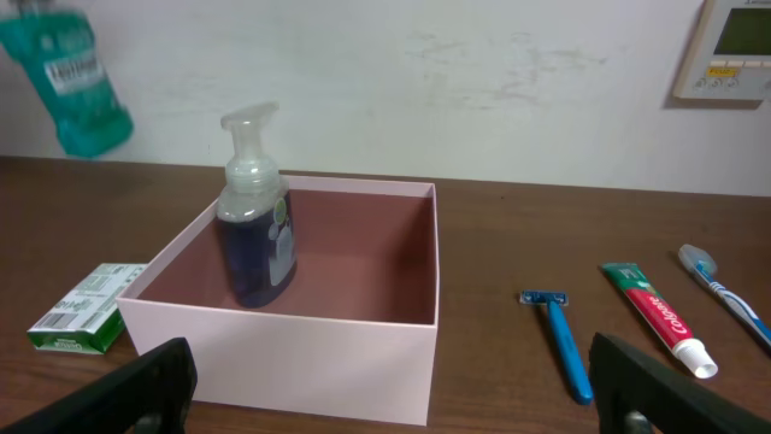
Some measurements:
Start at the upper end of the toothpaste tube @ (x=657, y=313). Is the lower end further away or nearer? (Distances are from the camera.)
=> nearer
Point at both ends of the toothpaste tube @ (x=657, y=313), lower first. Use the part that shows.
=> (x=711, y=376) and (x=613, y=259)
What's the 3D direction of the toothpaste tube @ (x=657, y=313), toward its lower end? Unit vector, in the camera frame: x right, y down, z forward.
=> (-0.08, 0.43, -0.90)
